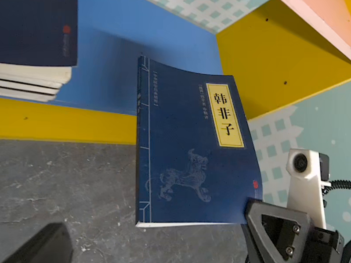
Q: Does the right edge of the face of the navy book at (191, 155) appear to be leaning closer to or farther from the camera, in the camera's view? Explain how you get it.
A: Normal (right, down, forward): (0.31, -0.50, -0.81)
Result: farther from the camera
